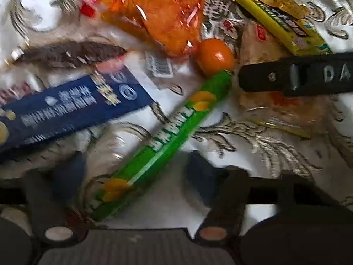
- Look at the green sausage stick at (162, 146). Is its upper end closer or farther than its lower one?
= farther
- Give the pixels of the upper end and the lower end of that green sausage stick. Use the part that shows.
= (229, 71) and (91, 217)
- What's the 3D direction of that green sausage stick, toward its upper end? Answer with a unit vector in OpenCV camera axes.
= x=0.63, y=-0.68, z=0.38
